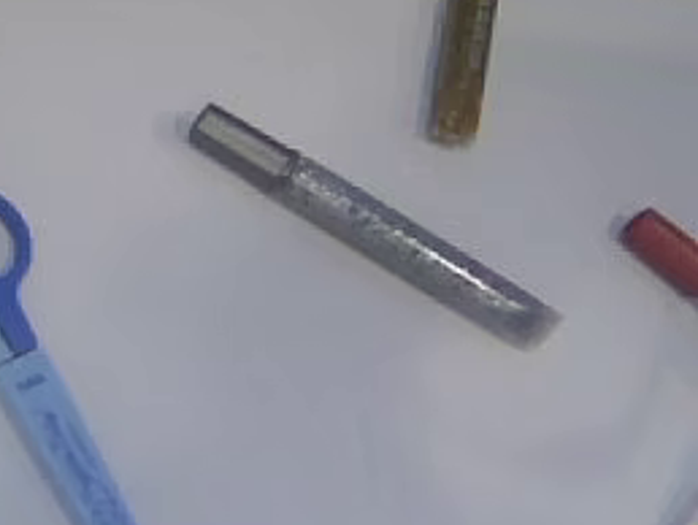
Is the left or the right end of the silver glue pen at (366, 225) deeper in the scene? The right end
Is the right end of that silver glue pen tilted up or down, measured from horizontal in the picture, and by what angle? Down by 31°
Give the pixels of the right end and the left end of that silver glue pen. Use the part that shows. (547, 334) and (195, 121)
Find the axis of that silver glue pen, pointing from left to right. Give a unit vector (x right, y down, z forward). (0.81, 0.53, 0.26)
